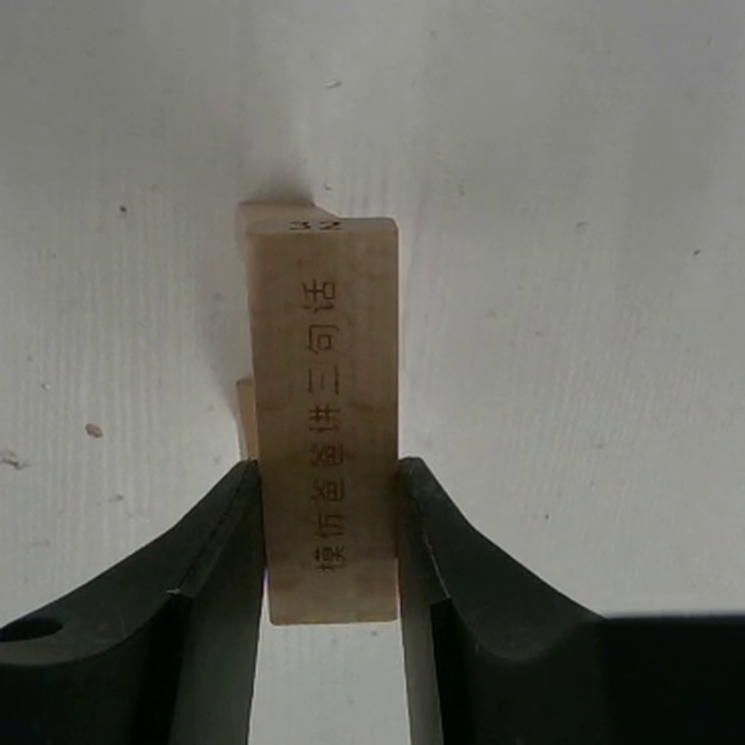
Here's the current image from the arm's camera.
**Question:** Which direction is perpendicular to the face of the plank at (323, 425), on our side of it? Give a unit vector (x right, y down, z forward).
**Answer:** x=0.05, y=0.27, z=-0.96

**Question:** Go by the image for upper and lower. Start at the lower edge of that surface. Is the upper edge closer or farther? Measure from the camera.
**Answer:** closer

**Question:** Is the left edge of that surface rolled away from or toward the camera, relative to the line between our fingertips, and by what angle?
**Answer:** 2° toward the camera

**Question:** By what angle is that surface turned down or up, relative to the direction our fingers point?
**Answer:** 34° up

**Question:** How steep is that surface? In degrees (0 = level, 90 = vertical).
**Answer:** 9°

